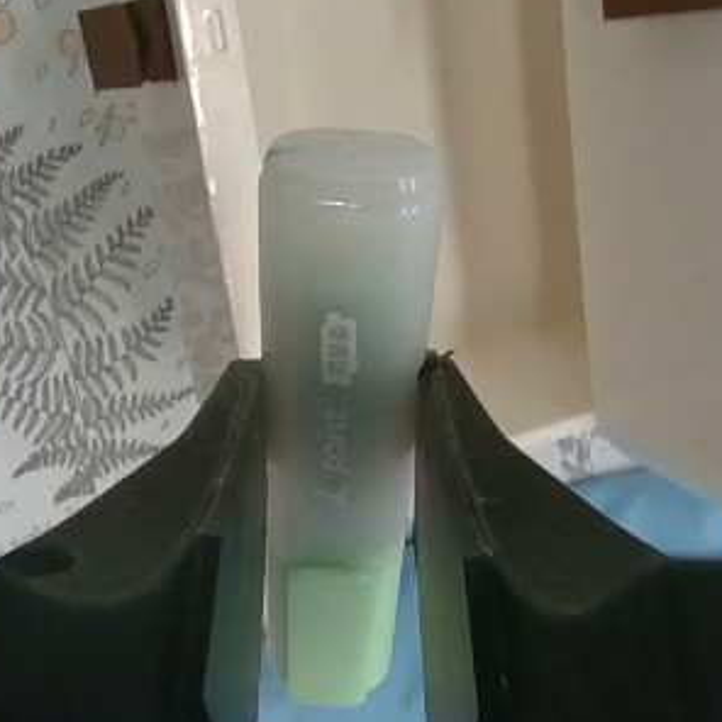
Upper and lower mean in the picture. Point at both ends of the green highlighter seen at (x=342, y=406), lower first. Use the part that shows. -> (x=327, y=705) and (x=356, y=131)
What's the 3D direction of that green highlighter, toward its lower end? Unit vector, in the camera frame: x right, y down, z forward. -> [-0.05, 0.87, 0.49]
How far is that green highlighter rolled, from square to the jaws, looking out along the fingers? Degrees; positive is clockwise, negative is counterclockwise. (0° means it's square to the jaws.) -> 3
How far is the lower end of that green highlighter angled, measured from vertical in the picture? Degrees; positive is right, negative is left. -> -3
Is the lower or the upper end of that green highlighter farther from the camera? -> The lower end.
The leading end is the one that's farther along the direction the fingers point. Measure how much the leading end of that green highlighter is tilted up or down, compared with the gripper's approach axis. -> 63 deg up.
